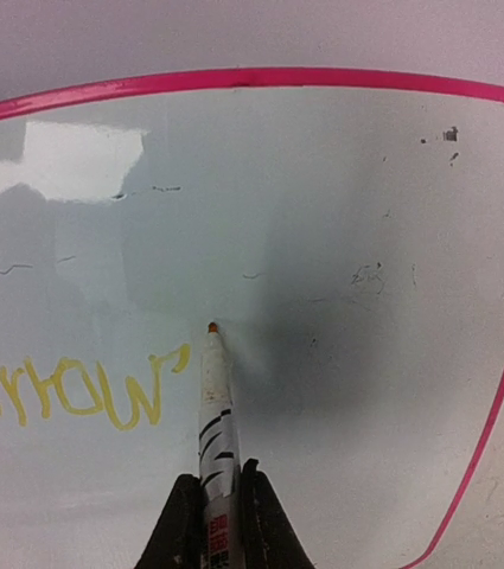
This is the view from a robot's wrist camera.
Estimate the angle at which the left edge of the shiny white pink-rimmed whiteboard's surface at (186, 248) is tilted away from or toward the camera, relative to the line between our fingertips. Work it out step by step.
Normal (right, down, forward): x=0.12, y=0.38, z=-0.92
Line between the fingertips: x=1.00, y=-0.01, z=0.08
Result: toward by 3 degrees

